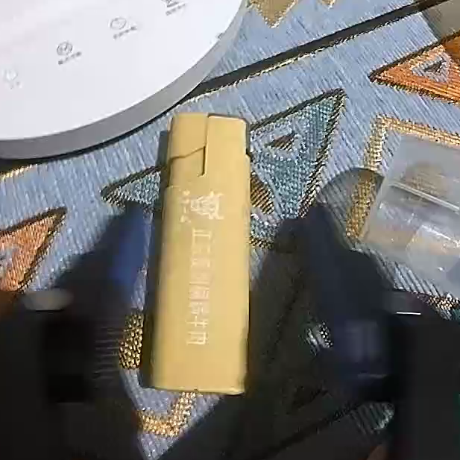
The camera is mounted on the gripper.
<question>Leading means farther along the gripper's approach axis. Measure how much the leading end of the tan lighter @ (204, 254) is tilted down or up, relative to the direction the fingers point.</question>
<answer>41° up</answer>
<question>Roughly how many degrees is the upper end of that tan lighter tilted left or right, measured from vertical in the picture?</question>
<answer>3° right</answer>
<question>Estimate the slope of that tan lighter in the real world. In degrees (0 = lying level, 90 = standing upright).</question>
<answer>1°</answer>
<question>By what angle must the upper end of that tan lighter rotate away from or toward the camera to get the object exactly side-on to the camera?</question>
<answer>Turn it 15° toward the camera</answer>
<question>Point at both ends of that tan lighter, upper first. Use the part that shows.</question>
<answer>(212, 114) and (197, 392)</answer>
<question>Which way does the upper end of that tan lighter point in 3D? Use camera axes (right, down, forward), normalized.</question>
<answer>x=0.03, y=-0.96, z=0.29</answer>
